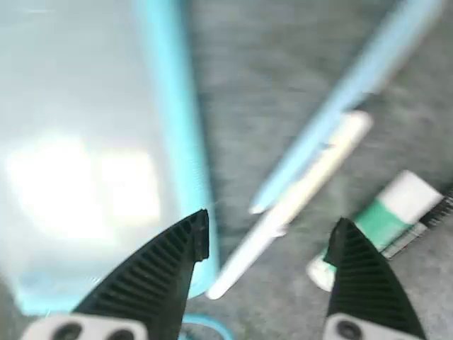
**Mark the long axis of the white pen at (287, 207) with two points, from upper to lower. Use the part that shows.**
(368, 114) and (209, 297)

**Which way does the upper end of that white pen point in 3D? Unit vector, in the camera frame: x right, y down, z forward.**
x=0.54, y=-0.75, z=-0.39

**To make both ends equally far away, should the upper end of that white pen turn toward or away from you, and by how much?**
turn it away from me by 24°

